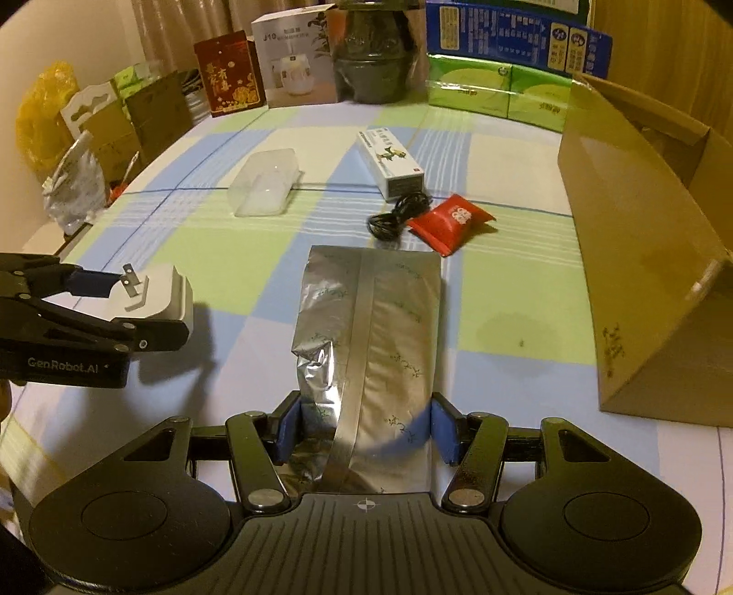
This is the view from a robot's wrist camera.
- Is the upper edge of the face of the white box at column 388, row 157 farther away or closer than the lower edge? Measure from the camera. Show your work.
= Normal (right, down, forward): [-0.09, -0.64, -0.76]
Result: Farther away
